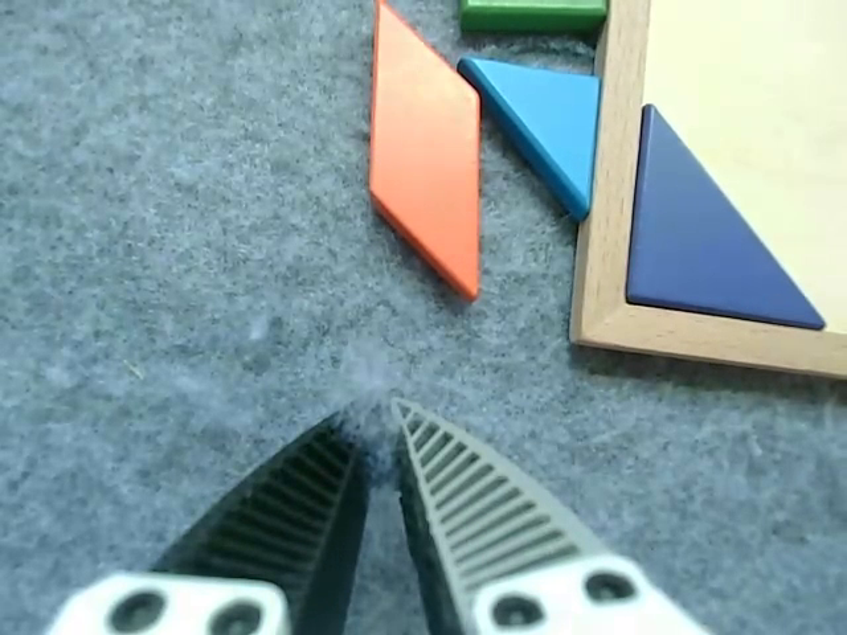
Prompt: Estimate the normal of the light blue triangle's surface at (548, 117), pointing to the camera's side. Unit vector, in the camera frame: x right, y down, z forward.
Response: x=0.06, y=-0.15, z=-0.99

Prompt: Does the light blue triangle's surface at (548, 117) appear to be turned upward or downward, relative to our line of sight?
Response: up

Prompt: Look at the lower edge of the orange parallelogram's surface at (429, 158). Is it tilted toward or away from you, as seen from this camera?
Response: toward

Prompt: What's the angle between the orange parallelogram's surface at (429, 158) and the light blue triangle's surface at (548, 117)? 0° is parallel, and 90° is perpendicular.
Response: 1 deg

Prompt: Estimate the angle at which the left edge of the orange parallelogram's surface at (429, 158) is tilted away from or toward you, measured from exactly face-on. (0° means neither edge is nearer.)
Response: toward by 3 deg

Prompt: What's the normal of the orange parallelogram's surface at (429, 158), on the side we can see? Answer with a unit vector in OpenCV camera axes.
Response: x=0.04, y=-0.15, z=-0.99

